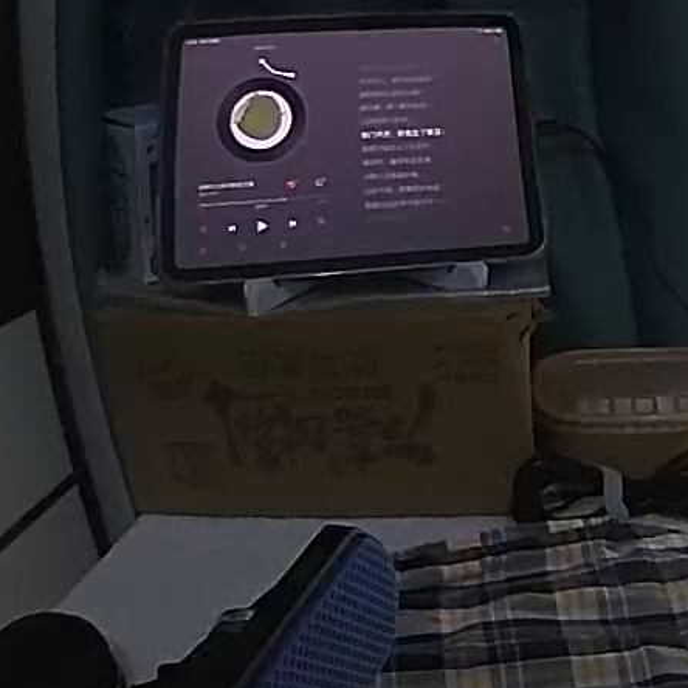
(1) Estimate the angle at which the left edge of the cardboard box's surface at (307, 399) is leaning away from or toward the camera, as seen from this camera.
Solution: Away by 15 degrees.
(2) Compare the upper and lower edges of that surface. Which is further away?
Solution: Lower.
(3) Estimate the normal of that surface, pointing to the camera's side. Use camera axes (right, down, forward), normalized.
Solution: x=-0.20, y=0.33, z=-0.92
